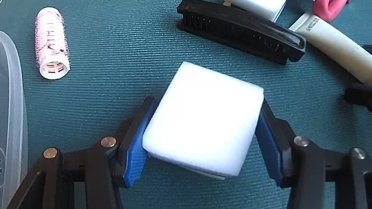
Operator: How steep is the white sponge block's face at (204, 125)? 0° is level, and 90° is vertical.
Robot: 4°
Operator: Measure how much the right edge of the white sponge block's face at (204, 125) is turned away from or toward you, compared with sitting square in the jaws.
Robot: away from me by 4°
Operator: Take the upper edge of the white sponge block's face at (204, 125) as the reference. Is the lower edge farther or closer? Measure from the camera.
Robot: closer
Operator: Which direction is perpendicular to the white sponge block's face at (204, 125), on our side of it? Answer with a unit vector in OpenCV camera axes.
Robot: [0.01, -0.39, -0.92]
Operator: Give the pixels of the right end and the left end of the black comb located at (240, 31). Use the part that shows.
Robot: (303, 55) and (176, 9)
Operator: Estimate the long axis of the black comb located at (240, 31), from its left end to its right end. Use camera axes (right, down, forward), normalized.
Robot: [0.89, 0.41, -0.20]
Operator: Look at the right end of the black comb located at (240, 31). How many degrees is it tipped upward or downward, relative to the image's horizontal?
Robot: downward by 20°
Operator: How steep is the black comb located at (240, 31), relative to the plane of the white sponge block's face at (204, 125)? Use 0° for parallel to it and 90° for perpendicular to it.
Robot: 2°
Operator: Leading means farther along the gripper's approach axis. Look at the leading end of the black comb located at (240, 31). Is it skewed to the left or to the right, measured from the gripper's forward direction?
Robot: to the left
